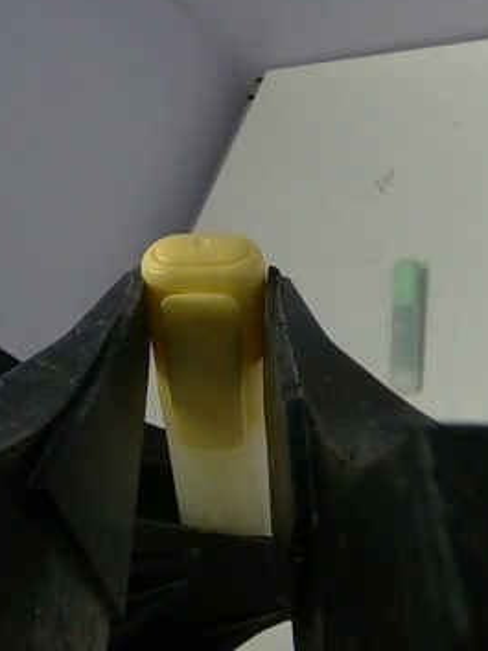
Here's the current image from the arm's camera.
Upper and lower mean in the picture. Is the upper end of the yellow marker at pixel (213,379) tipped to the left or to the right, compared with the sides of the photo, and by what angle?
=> 4 degrees left
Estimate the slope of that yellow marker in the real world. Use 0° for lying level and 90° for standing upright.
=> 50 degrees
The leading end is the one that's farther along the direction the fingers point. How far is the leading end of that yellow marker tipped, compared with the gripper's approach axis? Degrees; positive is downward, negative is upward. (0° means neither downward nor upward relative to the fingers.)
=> -72
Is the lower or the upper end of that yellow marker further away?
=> Lower
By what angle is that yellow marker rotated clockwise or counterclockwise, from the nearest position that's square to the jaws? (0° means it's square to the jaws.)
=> 2 degrees CCW
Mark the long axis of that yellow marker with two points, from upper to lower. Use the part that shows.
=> (203,233) and (223,539)
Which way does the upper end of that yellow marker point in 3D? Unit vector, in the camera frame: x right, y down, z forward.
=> [-0.02, -0.75, -0.66]
